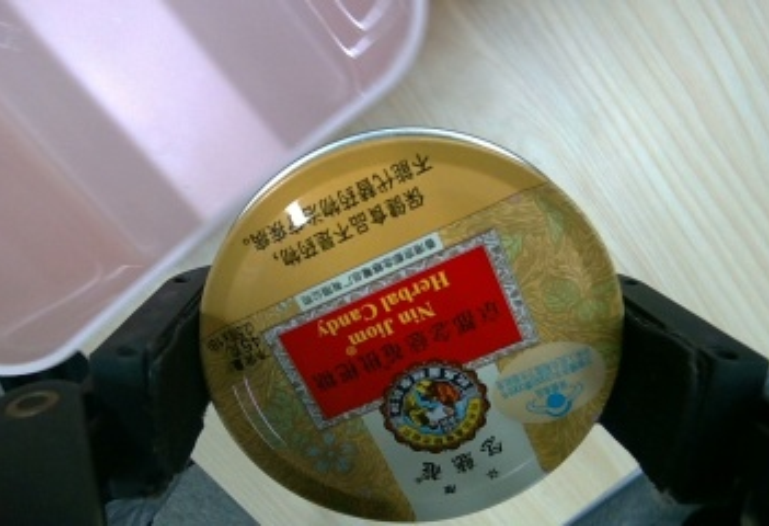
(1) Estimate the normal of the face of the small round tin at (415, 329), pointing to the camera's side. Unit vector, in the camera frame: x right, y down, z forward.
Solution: x=0.05, y=0.28, z=-0.96
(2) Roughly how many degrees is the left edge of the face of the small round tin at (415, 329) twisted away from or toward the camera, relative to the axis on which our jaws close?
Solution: Away by 1°.
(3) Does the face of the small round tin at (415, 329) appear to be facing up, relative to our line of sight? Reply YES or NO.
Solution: NO
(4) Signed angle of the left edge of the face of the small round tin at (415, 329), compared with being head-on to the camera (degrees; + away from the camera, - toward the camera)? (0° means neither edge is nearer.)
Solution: -6
